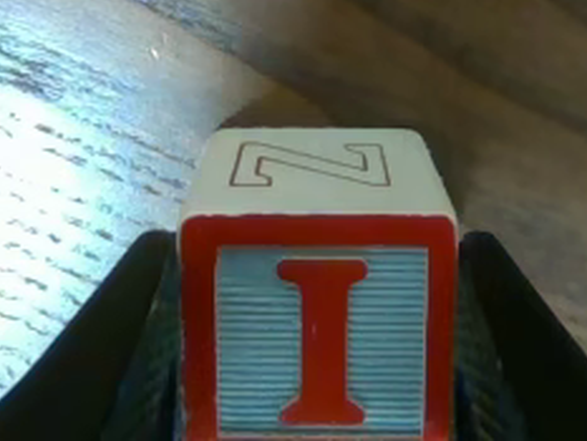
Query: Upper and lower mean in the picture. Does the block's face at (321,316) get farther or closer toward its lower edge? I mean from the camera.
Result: Farther
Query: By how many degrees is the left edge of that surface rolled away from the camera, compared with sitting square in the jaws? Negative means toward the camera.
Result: -1
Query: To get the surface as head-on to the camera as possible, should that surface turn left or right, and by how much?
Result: Turn it left by 1 deg
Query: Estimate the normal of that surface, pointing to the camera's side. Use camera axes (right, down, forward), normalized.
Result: x=-0.01, y=0.36, z=-0.93
